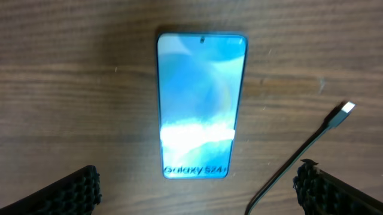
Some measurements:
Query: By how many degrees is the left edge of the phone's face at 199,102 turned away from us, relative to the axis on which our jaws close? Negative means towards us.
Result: -3
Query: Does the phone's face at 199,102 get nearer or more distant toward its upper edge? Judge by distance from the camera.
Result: nearer
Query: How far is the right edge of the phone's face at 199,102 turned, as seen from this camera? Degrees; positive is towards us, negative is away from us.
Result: -5
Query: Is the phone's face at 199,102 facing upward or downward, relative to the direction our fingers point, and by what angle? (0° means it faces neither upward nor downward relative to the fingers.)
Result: down by 1°
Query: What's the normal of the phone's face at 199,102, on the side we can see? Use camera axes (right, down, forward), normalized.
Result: [0.04, 0.45, -0.89]
